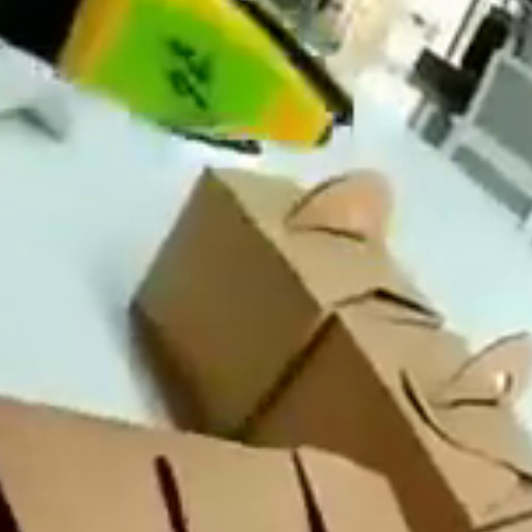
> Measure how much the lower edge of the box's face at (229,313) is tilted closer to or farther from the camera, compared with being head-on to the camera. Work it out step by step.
Normal (right, down, forward): (-0.68, -0.09, -0.73)
Result: closer to the camera by 4°
